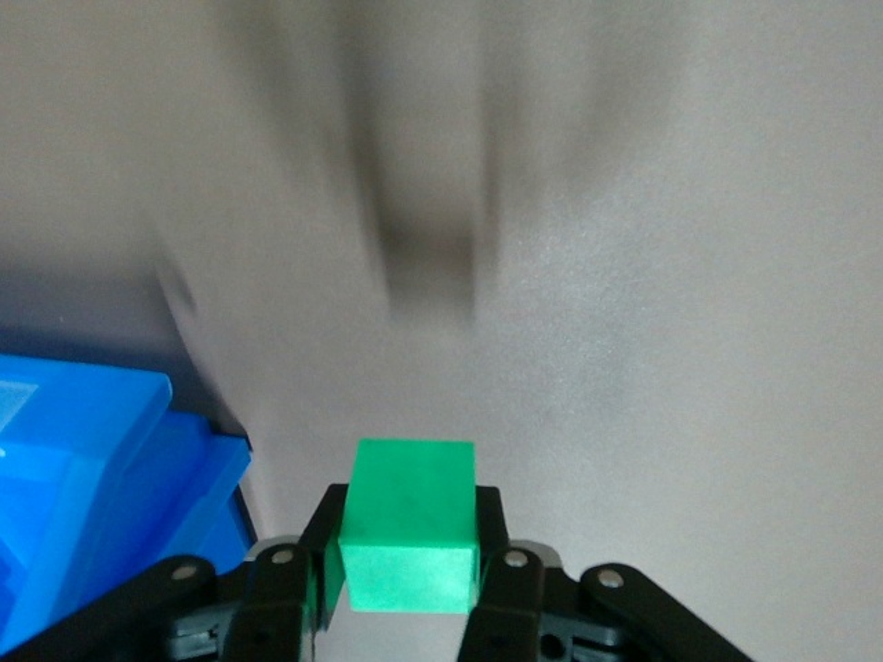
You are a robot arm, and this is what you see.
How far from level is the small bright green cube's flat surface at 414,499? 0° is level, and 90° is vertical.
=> 87°
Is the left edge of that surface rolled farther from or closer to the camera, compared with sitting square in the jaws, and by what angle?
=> 0°
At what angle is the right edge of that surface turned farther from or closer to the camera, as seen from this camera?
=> 4° closer
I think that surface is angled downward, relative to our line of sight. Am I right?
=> no
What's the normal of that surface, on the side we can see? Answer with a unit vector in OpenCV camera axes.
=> [-0.02, -0.85, -0.53]
